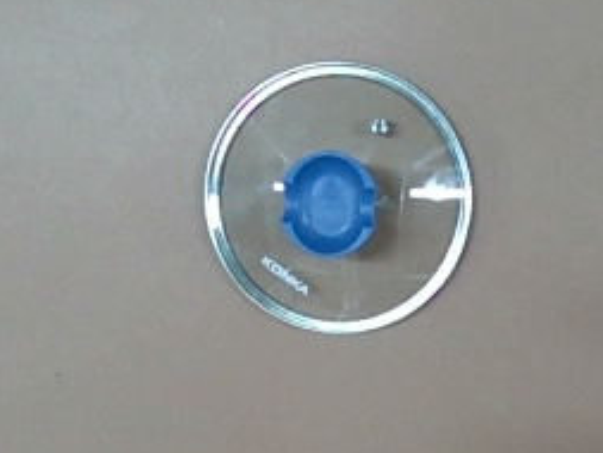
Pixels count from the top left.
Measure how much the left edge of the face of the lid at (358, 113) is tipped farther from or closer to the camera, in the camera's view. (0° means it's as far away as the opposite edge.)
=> 5 degrees farther from the camera.
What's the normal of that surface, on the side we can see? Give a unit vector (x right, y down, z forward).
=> (-0.15, 0.05, -0.99)
